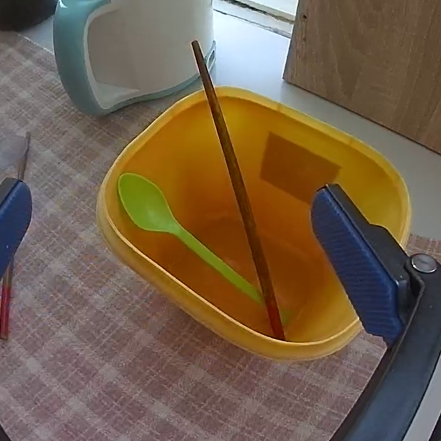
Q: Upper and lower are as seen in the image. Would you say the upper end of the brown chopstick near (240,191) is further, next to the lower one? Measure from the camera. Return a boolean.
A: false
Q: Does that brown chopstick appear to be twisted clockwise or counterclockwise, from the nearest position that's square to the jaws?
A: CCW
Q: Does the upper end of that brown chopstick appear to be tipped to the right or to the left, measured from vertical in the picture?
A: left
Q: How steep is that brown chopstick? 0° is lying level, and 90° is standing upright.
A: 46 degrees
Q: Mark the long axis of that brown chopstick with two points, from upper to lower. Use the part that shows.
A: (194,40) and (280,341)
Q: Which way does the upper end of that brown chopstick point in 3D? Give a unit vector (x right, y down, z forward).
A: [-0.27, -0.87, -0.40]
